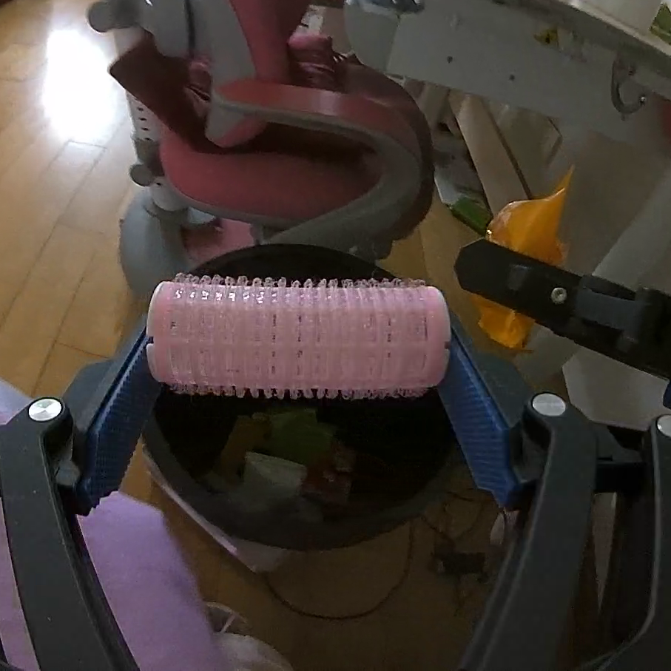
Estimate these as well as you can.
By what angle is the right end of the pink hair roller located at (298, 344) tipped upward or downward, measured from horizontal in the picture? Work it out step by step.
Ends: right (451, 335); left (146, 342)
Result: up by 1°
